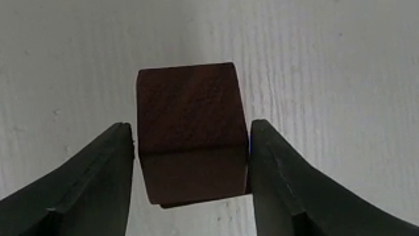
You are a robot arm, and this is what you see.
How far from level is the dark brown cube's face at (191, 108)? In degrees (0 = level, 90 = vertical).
34°
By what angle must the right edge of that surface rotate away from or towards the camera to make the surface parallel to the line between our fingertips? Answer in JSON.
{"turn": "towards", "degrees": 3}
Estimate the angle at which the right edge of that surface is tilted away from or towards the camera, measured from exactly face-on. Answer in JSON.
{"direction": "none", "degrees": 0}
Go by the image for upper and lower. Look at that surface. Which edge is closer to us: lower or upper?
lower
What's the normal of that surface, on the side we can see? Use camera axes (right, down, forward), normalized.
(0.03, -0.41, -0.91)
